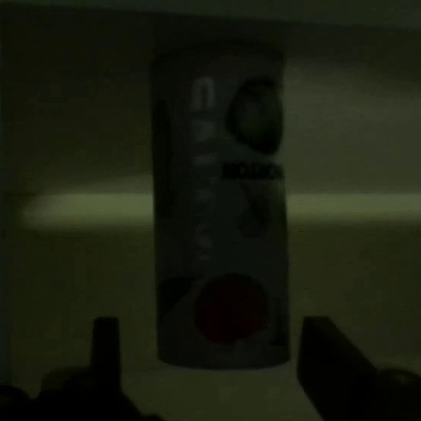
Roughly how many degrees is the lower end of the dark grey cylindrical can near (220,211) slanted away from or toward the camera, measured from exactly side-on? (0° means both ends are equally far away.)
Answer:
toward by 5 deg
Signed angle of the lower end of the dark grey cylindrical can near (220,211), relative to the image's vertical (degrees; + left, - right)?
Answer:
-3
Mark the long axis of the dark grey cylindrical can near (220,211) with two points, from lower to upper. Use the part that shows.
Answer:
(229,368) and (211,45)
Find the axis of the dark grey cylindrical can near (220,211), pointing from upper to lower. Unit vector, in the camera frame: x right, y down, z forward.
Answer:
(0.07, 0.99, -0.08)
